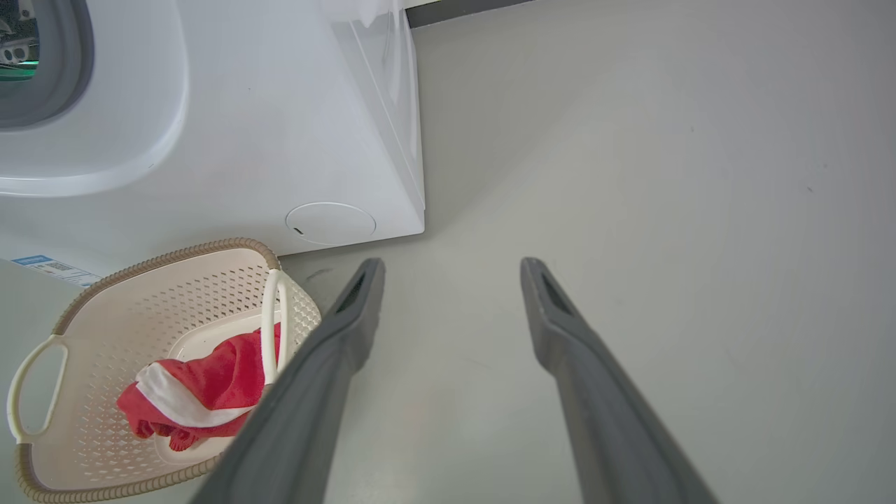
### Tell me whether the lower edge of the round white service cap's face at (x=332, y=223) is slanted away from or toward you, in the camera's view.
Away

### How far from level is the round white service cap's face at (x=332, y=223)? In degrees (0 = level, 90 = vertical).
88°

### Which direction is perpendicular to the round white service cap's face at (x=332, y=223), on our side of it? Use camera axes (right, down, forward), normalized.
(0.10, 0.90, -0.42)

